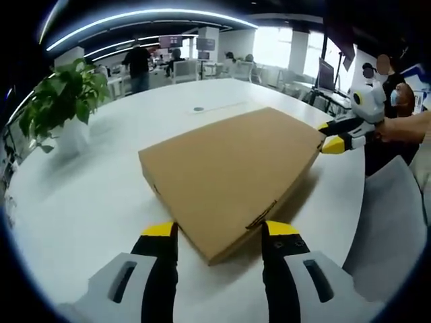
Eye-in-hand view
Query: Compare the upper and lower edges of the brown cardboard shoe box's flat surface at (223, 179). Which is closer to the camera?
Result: The lower edge
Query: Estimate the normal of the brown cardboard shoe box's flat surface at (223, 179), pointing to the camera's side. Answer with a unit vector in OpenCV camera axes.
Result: x=0.00, y=-0.73, z=-0.68
